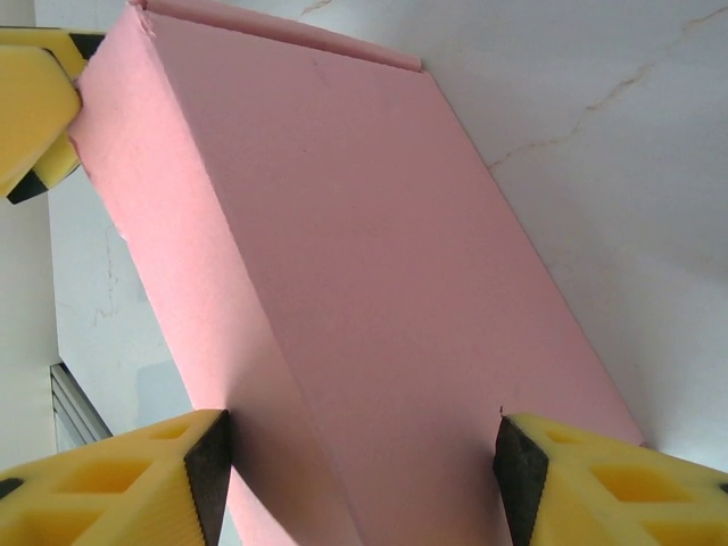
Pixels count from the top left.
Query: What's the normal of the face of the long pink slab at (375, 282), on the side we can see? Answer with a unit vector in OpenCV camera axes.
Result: (0.58, -0.43, -0.69)
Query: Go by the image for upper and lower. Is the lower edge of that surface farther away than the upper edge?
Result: nope
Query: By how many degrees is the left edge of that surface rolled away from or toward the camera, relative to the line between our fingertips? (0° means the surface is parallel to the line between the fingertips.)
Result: toward by 35°
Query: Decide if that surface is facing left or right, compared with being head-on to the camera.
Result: right
